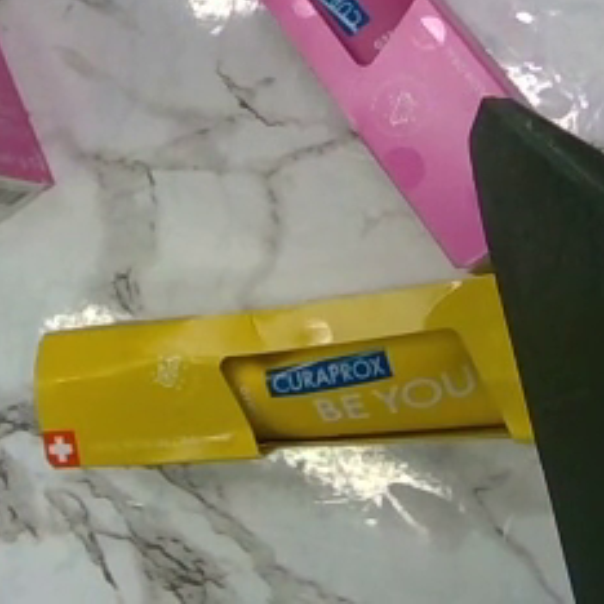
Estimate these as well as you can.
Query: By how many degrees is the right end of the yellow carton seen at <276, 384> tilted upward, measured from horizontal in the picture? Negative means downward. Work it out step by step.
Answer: Ends: right <516, 353>; left <37, 413>
Result: 7
